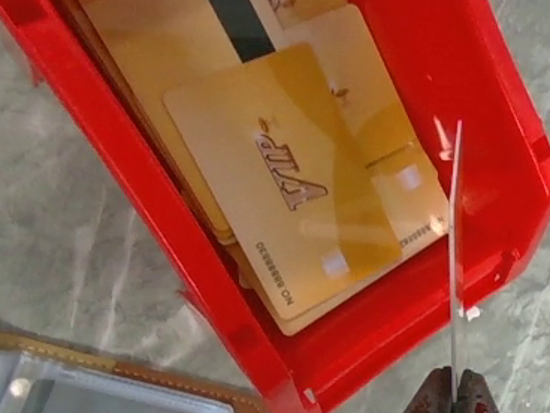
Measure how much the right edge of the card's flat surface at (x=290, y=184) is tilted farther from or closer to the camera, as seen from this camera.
farther from the camera by 15°
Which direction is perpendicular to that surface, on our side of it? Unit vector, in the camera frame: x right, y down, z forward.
[0.23, -0.02, -0.97]
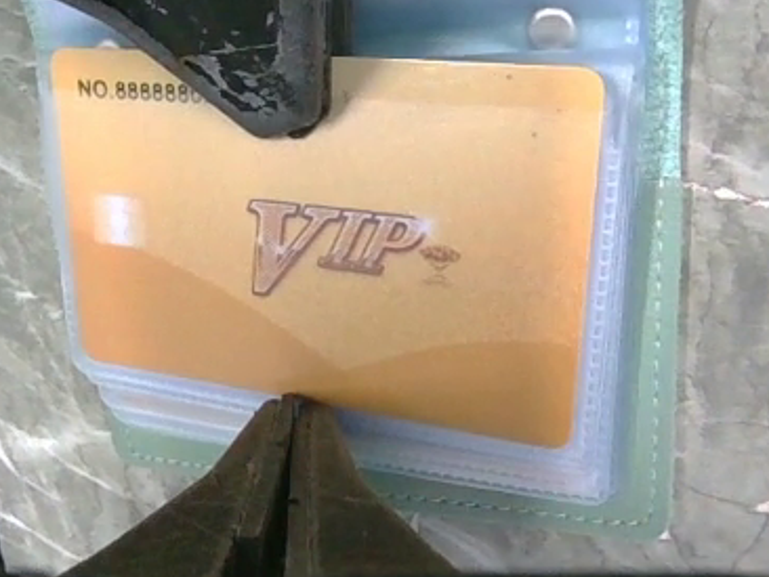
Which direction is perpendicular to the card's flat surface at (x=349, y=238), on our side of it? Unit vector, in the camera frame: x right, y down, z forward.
[-0.26, 0.36, -0.90]
